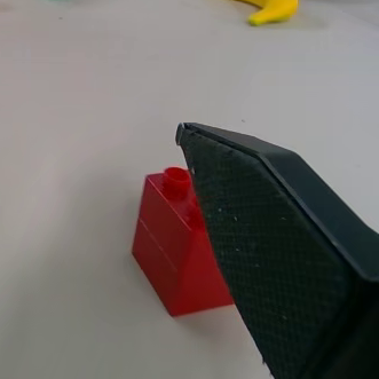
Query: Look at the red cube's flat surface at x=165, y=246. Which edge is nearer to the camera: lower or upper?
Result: Upper.
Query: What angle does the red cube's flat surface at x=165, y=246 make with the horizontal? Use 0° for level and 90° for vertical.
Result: 86°.
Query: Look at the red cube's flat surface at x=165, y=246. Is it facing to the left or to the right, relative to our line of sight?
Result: Left.
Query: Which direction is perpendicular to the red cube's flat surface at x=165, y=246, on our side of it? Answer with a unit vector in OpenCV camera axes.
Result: x=-0.83, y=0.10, z=-0.55
